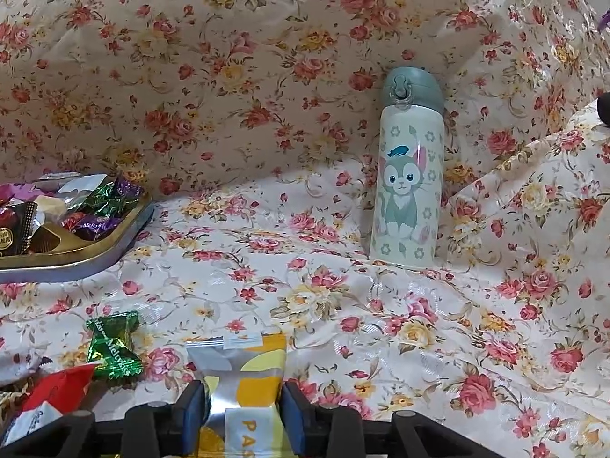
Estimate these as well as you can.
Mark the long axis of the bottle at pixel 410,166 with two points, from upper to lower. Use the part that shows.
413,67 and 399,265

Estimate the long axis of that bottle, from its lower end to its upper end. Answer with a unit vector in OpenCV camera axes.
[0.11, -0.99, -0.07]

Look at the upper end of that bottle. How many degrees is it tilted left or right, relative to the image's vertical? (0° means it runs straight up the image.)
4 degrees right.

